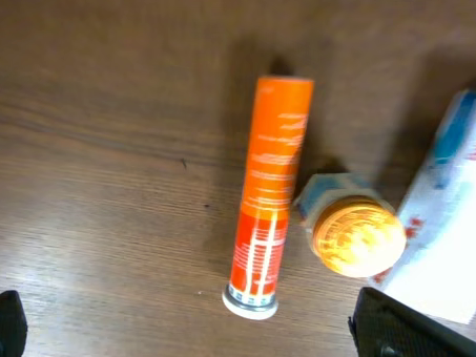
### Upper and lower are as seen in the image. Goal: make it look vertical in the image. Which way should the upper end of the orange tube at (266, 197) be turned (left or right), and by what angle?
Turn it 10° left.

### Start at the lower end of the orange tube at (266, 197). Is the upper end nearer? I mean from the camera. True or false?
True.

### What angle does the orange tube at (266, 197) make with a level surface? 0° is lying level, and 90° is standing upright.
1°.

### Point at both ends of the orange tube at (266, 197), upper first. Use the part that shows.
(287, 77) and (244, 317)

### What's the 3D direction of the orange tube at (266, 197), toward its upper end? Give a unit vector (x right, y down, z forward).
(0.14, -0.95, -0.29)

